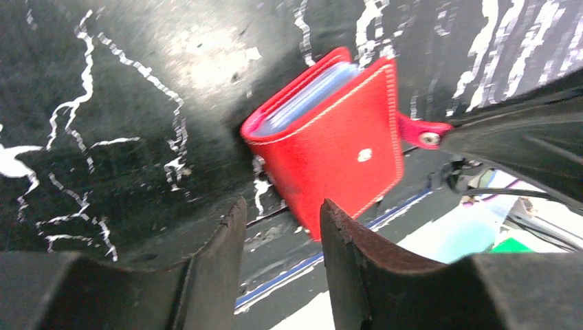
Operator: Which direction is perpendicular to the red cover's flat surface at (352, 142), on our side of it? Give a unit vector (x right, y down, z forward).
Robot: [0.52, 0.55, -0.65]
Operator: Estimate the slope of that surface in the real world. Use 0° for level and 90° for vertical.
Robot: 8 degrees.
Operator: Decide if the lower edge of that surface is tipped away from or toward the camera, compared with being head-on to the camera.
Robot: Away.
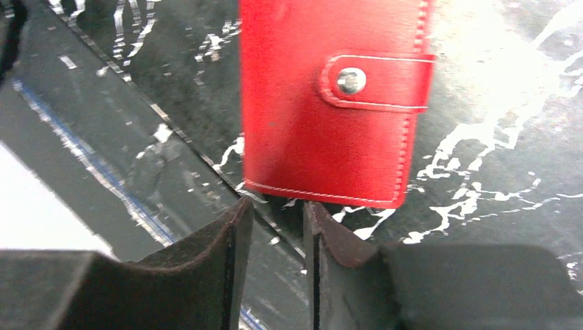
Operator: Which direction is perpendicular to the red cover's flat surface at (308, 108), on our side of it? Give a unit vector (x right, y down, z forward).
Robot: [-0.31, 0.30, -0.90]
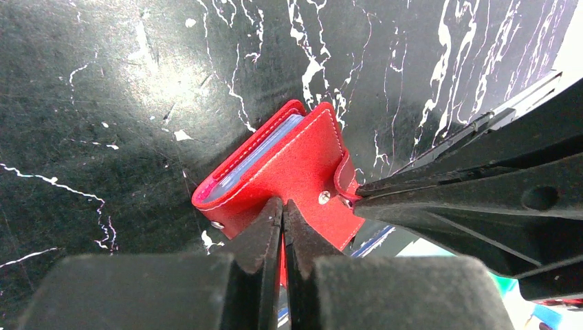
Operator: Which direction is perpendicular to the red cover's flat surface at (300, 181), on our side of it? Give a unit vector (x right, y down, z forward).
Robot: [0.64, 0.37, -0.67]
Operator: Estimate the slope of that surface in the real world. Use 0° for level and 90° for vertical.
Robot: 0 degrees.
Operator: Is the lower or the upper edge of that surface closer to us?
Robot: Upper.
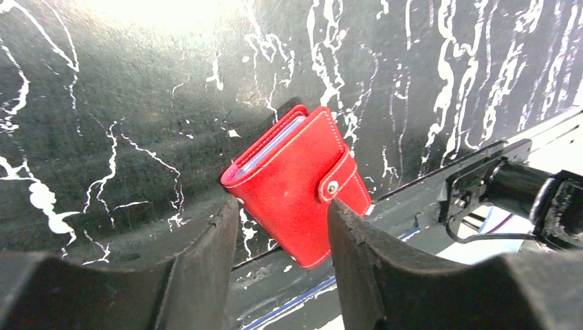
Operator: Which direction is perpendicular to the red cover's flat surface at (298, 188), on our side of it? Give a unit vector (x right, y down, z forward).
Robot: [0.52, 0.35, -0.78]
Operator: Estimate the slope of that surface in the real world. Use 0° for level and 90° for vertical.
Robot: 2 degrees.
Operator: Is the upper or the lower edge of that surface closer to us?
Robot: Upper.
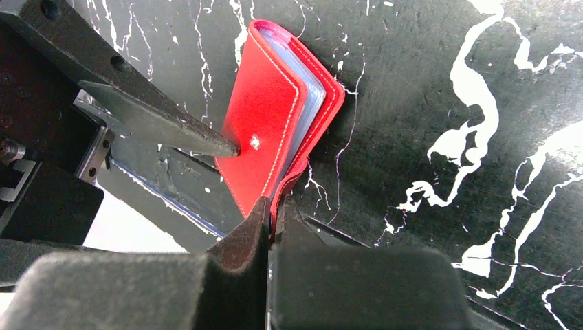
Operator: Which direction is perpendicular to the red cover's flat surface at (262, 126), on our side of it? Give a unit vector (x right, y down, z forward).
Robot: [-0.81, 0.13, -0.57]
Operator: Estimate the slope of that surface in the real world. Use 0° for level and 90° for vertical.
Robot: 20 degrees.
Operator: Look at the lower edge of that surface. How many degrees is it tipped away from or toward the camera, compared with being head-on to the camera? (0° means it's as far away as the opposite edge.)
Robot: Away by 8 degrees.
